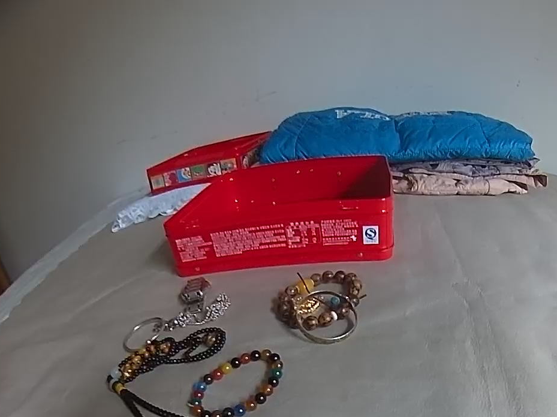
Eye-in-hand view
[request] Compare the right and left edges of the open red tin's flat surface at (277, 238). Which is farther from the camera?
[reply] Left
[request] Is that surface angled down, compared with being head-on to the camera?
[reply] Yes
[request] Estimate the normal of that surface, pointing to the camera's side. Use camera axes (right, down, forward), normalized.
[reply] x=-0.22, y=0.31, z=-0.93
